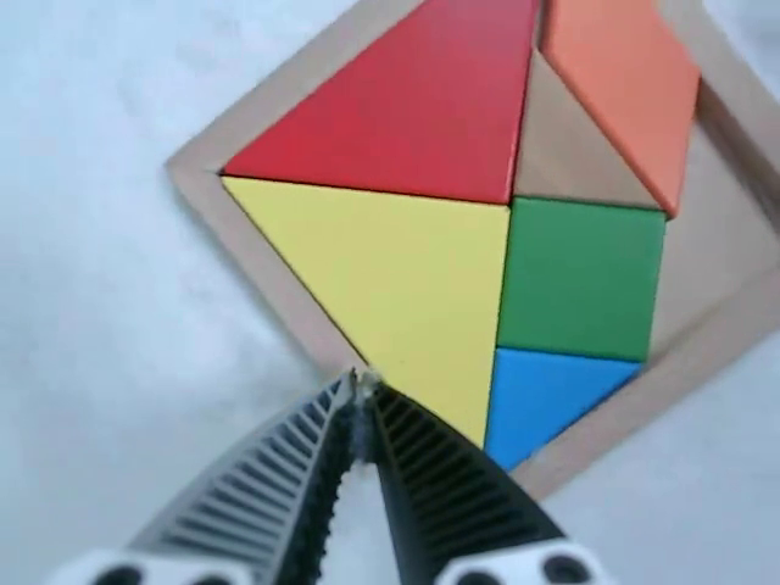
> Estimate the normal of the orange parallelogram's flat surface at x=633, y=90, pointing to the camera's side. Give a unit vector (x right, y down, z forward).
(0.01, 0.01, -1.00)
